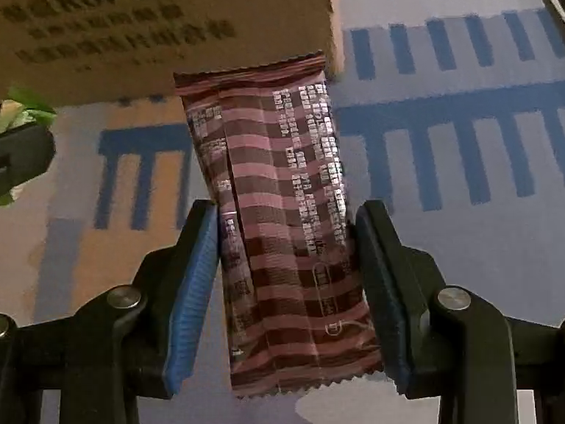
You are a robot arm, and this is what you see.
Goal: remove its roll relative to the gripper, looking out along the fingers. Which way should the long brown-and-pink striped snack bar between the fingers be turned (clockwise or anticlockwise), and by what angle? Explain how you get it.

Ends: upper (254, 63); lower (309, 387)
Axis, lower to upper (right, down, forward): (-0.16, -0.98, 0.12)
Fingers: (0.01, -0.50, 0.86)
Result: turn it 12 degrees clockwise

